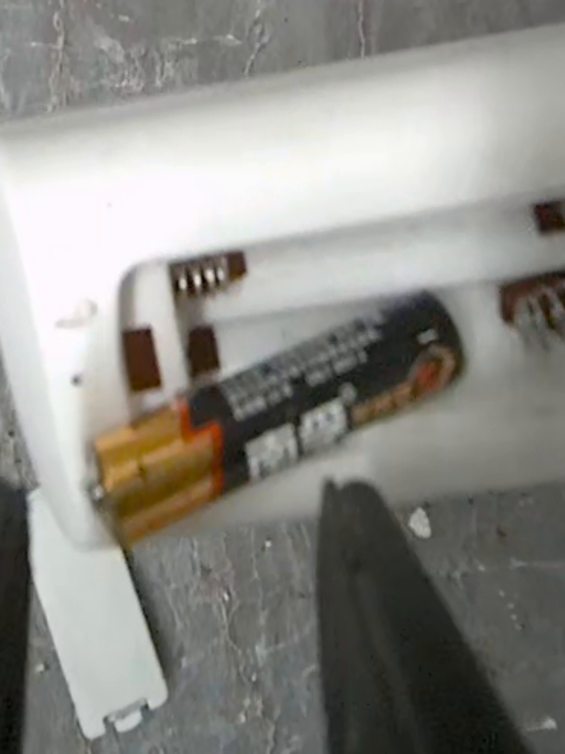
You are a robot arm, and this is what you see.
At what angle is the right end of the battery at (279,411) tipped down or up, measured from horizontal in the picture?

26° up

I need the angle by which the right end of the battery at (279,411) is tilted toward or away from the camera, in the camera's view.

8° away

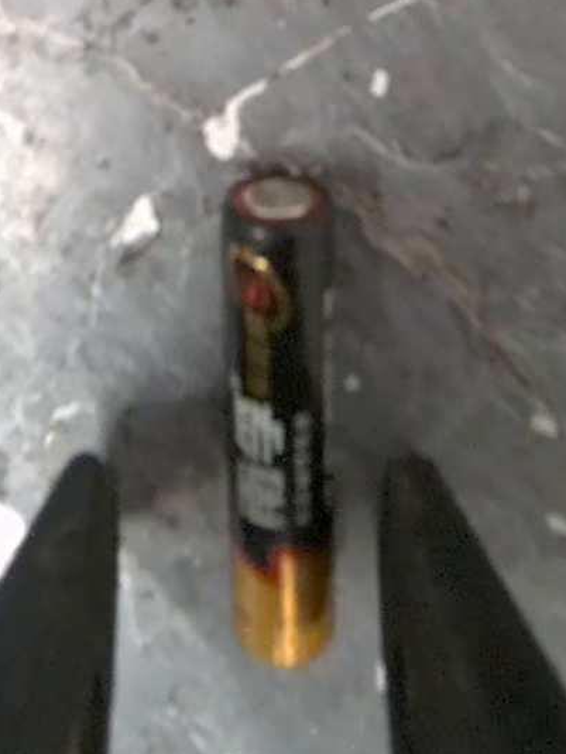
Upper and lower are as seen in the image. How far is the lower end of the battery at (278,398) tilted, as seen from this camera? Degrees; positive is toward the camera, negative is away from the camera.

-36

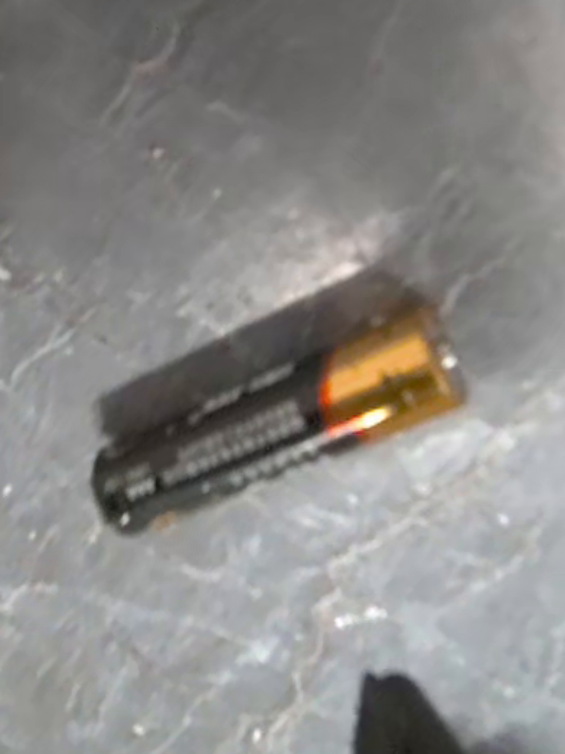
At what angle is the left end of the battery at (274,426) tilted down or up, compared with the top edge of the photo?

22° down

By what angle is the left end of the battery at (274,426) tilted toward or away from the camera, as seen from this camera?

27° away

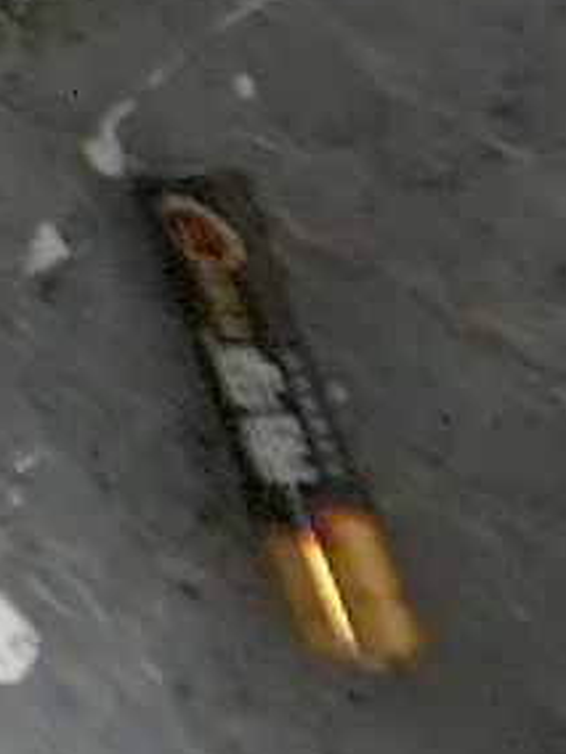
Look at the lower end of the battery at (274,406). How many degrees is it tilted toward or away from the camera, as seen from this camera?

2° away

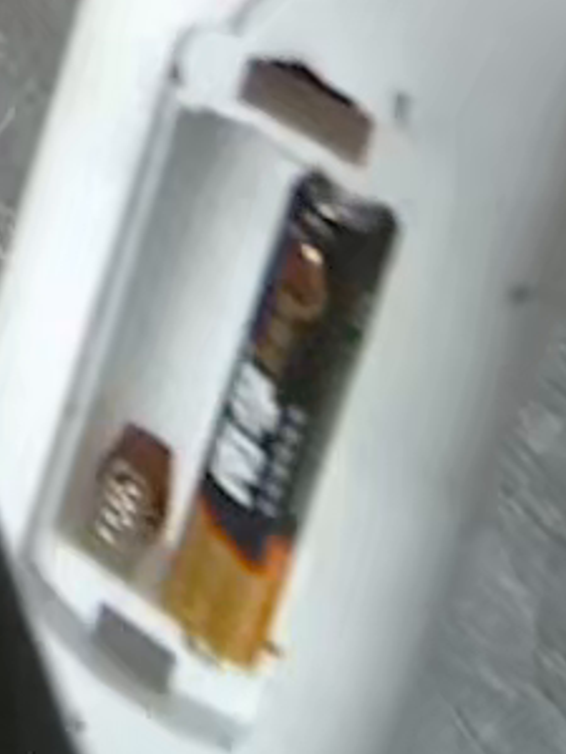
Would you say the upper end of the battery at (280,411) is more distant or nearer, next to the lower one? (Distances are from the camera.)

Nearer

